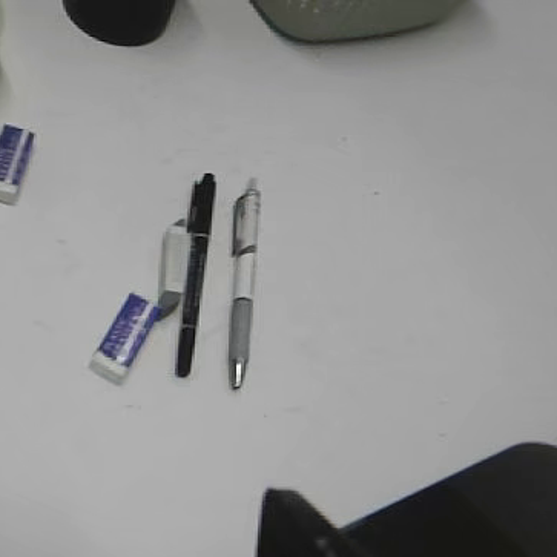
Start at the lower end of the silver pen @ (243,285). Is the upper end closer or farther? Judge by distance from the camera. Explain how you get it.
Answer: Ends: upper (250,178); lower (237,389)
Axis, lower to upper (right, down, forward): x=0.02, y=-0.83, z=0.55
Result: Farther
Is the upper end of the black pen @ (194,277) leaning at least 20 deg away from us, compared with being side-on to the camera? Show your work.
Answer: Ends: upper (206,173); lower (183,377)
Axis, lower to upper (right, down, forward): x=0.03, y=-0.84, z=0.55
Result: Yes
